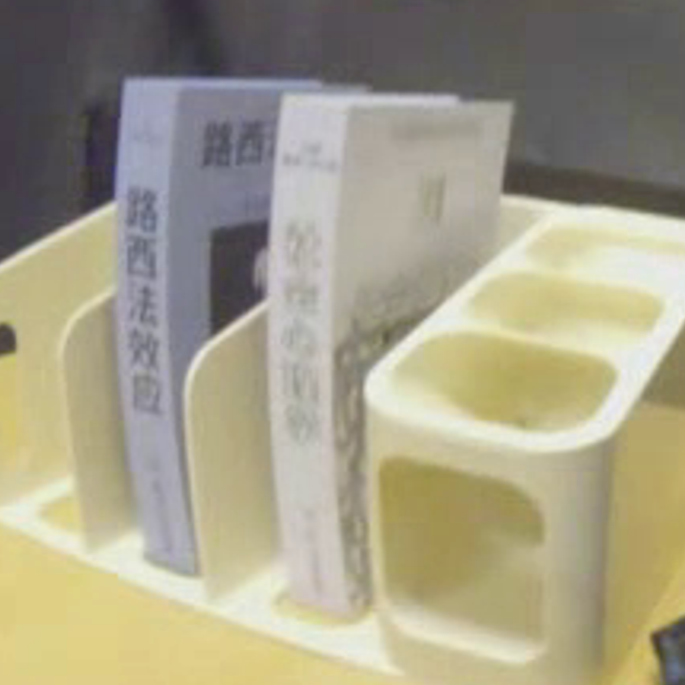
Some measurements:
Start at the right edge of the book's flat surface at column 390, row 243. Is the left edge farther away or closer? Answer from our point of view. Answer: closer
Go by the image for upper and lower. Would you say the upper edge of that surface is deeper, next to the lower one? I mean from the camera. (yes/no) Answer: no
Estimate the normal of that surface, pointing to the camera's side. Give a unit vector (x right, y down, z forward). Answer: [0.87, 0.15, -0.47]
